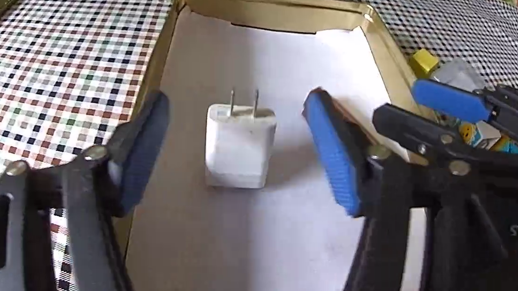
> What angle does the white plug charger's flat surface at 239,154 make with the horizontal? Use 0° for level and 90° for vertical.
71 deg
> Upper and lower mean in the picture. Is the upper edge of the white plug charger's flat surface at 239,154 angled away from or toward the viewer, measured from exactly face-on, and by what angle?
Toward the viewer by 42 deg
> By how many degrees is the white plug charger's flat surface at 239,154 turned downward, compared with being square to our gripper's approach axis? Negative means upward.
1
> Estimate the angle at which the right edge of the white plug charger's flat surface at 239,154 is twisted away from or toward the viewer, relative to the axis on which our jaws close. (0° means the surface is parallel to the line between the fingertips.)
Toward the viewer by 3 deg
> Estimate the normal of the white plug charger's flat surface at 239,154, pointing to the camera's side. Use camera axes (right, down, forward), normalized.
[0.03, 0.65, -0.76]
